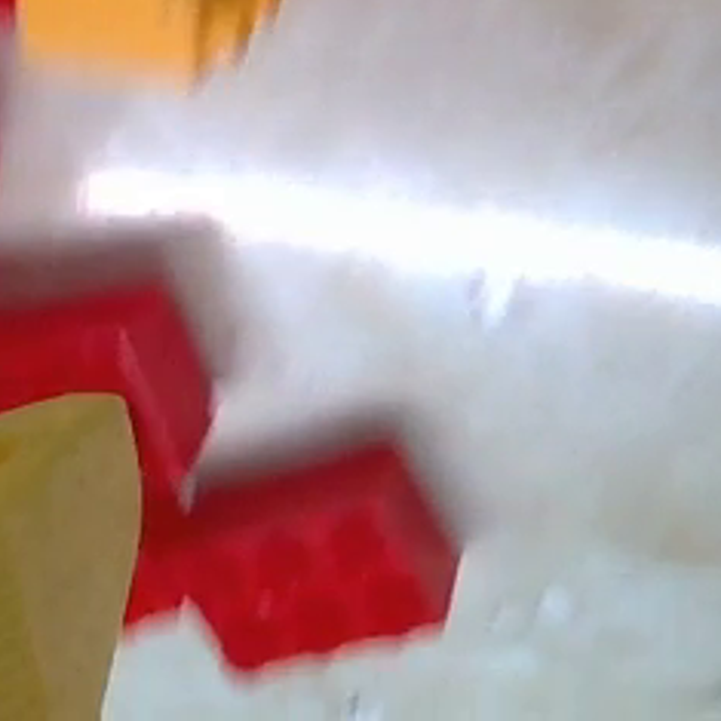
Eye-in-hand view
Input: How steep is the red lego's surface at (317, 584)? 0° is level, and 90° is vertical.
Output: 4°
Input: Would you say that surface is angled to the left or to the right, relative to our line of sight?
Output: left
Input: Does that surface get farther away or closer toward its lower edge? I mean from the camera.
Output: farther away
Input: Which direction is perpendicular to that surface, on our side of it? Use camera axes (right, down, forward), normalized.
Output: [-0.25, 0.54, -0.81]
